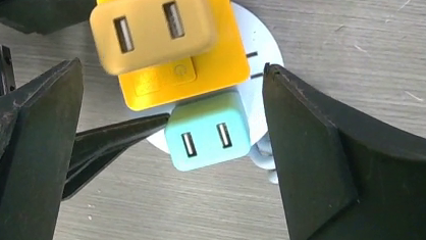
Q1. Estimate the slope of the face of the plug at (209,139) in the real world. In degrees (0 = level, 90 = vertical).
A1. 1 deg

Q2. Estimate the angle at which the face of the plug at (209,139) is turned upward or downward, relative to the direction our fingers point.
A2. upward by 41 deg

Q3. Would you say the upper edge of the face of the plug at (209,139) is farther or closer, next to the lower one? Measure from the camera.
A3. closer

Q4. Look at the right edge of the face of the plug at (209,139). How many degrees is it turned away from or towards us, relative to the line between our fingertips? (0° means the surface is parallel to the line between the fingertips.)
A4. towards us by 6 deg

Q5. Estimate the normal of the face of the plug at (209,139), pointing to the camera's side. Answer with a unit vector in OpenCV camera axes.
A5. x=-0.03, y=0.39, z=-0.92

